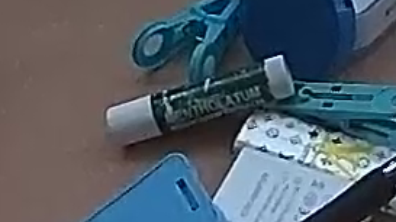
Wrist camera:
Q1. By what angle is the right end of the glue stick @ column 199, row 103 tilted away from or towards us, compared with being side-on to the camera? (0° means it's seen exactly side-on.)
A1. 11° towards

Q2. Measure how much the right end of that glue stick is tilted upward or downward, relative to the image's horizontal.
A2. 15° up

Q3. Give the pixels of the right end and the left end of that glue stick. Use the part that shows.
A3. column 292, row 78 and column 105, row 127

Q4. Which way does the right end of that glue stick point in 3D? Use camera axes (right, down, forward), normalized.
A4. x=0.95, y=-0.25, z=-0.19

